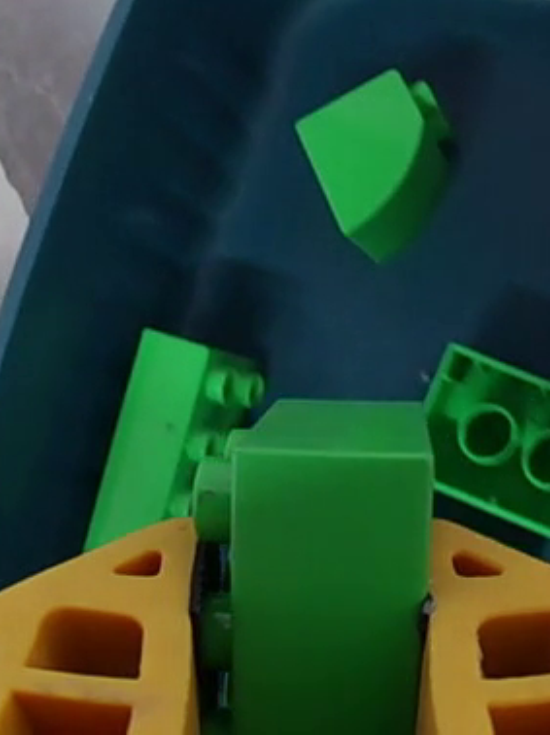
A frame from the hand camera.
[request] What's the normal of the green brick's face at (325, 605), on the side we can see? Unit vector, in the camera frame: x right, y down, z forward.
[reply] (-0.08, 0.13, -0.99)
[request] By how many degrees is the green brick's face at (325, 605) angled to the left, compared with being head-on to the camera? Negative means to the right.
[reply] 2
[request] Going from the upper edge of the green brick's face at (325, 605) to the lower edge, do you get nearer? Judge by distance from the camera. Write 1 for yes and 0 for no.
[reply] 0
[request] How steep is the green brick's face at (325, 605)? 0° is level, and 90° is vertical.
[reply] 22°
